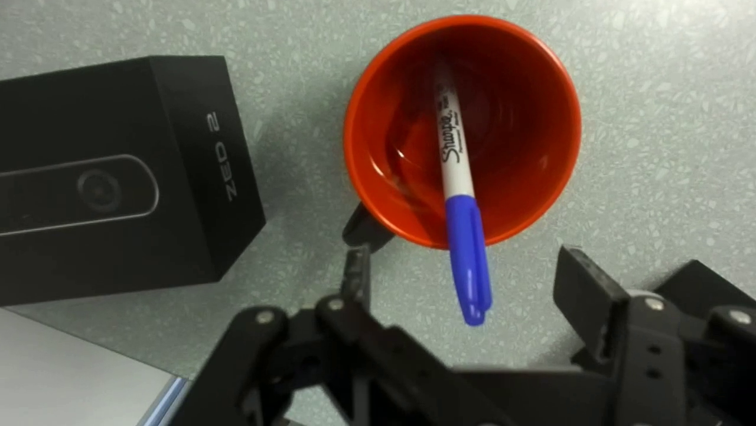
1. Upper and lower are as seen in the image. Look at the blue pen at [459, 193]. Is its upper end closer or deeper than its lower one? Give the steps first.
Ends: upper [442, 60]; lower [475, 325]
Axis, lower to upper (right, down, forward): [-0.01, -0.86, 0.51]
Result: Deeper
